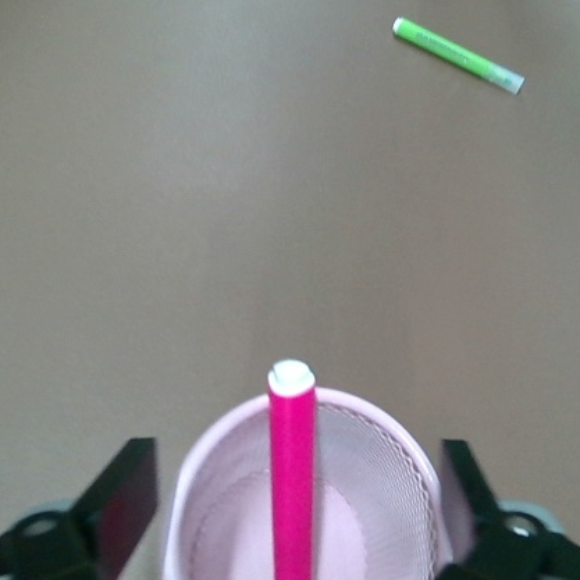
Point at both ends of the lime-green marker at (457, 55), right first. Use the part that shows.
(521, 86) and (393, 24)

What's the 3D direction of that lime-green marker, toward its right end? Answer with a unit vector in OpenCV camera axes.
(0.85, 0.50, -0.17)

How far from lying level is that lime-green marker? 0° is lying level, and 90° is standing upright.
1°.

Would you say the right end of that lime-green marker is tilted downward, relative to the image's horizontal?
Yes.

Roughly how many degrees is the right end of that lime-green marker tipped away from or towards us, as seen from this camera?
Towards by 6°.

